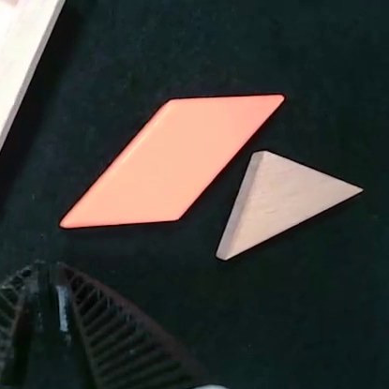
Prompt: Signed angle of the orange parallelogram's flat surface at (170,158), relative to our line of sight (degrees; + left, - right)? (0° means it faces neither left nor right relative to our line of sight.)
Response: -16

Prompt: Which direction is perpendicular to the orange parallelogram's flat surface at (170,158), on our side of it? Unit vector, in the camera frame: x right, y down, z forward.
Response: [0.33, 0.05, -0.94]

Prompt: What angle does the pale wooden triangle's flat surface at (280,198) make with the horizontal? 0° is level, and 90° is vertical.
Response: 3 degrees

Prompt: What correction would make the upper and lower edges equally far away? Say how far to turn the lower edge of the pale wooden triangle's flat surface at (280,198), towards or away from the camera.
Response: turn it towards the camera by 3 degrees

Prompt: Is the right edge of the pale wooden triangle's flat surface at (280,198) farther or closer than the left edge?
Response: farther

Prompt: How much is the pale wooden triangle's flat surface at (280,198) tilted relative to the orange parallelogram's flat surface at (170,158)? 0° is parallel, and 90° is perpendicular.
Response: 2 degrees

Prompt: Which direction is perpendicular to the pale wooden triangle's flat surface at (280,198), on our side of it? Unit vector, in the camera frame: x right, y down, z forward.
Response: [0.29, 0.04, -0.96]

